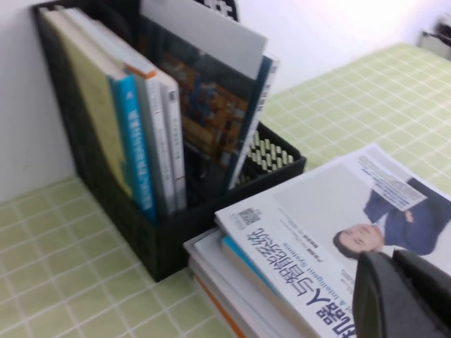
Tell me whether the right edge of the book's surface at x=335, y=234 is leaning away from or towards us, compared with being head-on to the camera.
Away
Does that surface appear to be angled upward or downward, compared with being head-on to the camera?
Up
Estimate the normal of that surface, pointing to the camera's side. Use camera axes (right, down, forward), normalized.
[0.09, -0.75, -0.65]
